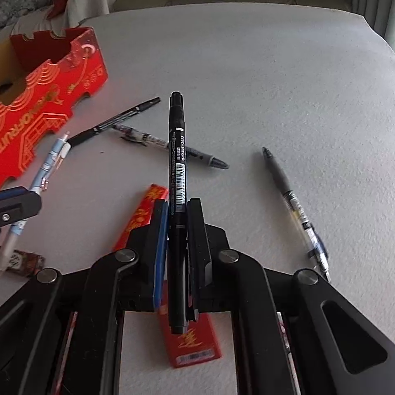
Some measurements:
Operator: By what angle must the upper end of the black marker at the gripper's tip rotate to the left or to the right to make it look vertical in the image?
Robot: 0°
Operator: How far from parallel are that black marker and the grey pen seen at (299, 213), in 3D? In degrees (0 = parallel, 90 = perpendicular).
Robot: 16°
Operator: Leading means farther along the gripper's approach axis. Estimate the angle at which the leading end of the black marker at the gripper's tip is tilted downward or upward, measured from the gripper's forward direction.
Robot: up by 38°
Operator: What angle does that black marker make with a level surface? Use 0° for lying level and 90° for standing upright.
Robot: 5°
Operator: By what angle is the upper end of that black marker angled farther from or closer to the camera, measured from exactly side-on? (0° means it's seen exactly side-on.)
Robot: farther by 26°
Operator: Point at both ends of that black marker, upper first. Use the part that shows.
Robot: (177, 92) and (177, 334)
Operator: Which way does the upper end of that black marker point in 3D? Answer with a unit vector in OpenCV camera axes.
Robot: [-0.04, -0.91, 0.41]
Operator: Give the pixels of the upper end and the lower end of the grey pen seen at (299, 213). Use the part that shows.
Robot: (261, 148) and (332, 280)
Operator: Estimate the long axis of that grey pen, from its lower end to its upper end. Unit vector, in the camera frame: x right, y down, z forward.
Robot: [-0.28, -0.82, 0.50]
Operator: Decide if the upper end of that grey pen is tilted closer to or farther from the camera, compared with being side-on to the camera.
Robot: farther
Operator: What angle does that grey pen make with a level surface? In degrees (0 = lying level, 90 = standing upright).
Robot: 1°
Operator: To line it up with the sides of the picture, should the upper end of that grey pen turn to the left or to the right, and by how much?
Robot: turn it right by 28°
